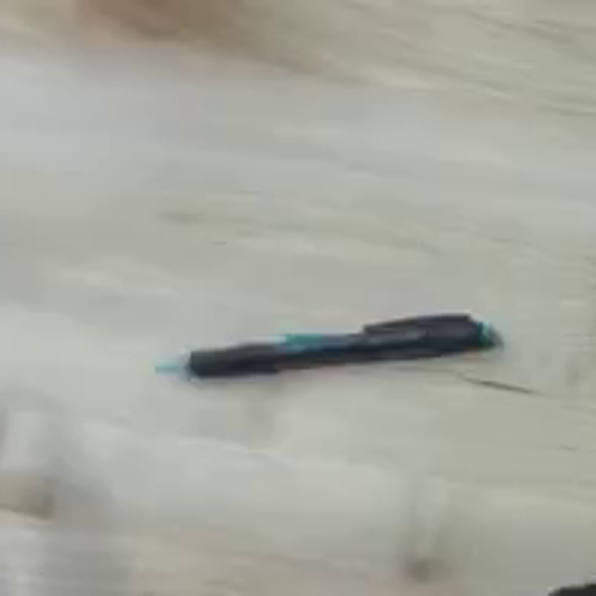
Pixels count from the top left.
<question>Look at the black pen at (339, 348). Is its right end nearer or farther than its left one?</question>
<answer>nearer</answer>
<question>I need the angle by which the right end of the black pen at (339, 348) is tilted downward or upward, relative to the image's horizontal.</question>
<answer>7 deg upward</answer>
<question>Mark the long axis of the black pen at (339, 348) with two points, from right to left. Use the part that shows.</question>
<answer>(496, 329) and (162, 370)</answer>
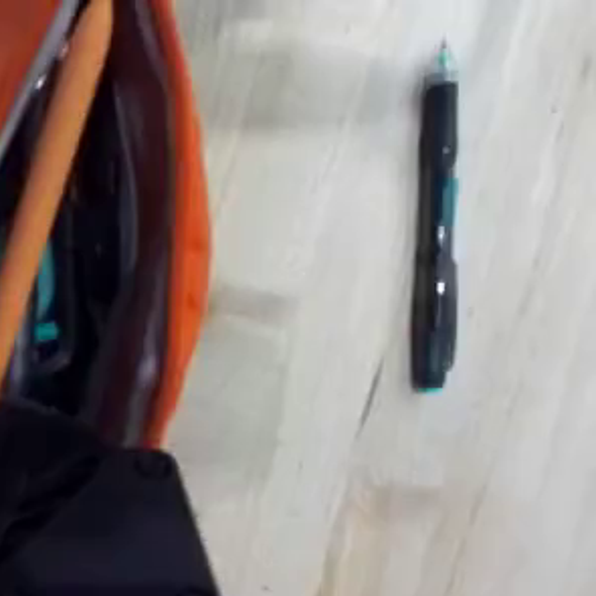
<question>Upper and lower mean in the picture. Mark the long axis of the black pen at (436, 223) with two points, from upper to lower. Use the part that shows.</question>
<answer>(440, 44) and (432, 391)</answer>
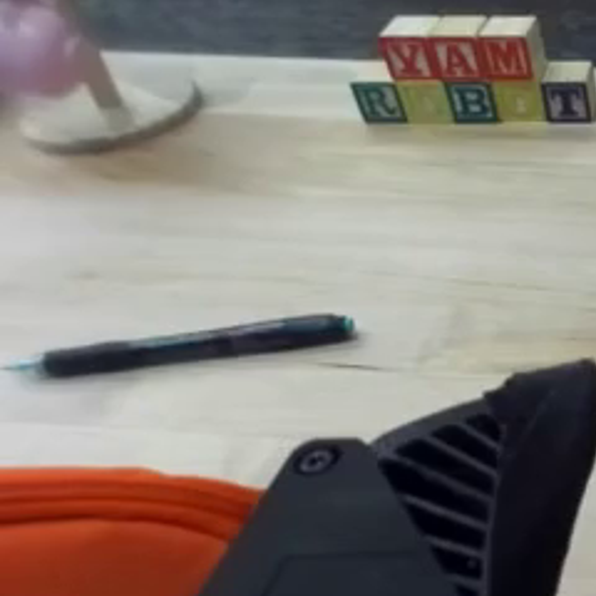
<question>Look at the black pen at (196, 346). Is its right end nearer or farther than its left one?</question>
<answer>nearer</answer>
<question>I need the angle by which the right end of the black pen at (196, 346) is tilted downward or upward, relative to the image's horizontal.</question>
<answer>8 deg upward</answer>
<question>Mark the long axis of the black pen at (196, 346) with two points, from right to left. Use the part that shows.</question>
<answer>(354, 325) and (7, 371)</answer>
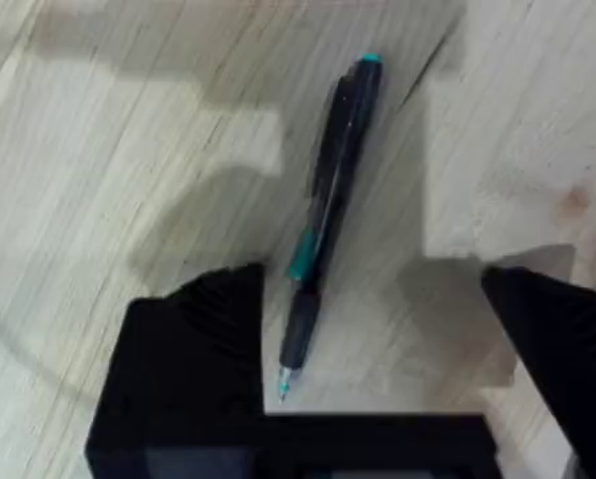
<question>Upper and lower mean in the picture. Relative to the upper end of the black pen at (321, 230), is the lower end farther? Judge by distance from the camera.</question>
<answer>yes</answer>
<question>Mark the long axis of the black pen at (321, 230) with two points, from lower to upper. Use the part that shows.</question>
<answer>(282, 401) and (362, 52)</answer>
